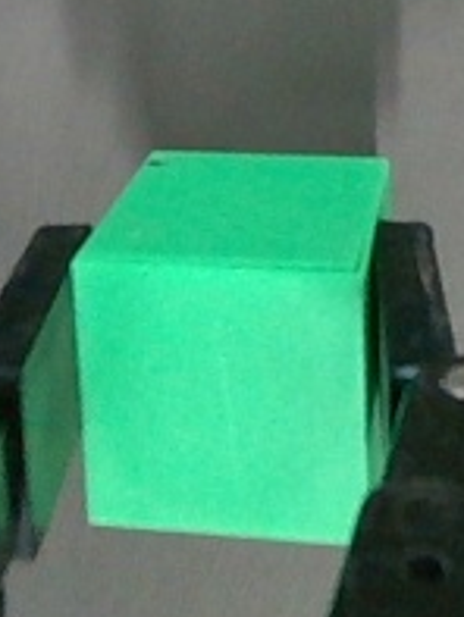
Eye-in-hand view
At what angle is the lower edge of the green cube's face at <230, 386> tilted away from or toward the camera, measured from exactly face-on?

25° away from the camera

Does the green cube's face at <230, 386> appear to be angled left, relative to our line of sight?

yep

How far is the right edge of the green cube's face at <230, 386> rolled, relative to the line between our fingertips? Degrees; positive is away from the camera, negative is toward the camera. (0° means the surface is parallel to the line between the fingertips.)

-8

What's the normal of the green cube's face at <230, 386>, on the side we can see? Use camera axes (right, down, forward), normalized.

(-0.20, 0.37, -0.91)

